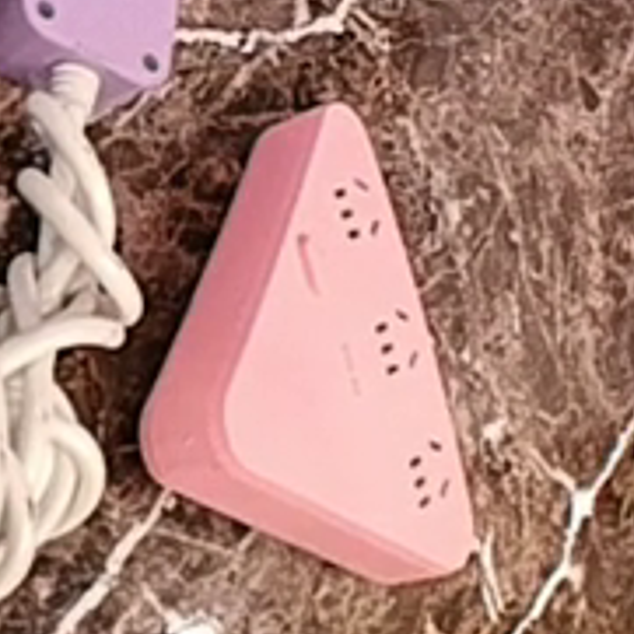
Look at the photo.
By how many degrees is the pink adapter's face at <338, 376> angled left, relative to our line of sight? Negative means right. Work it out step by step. Normal (right, down, forward): x=0.80, y=-0.21, z=-0.56
Result: -56
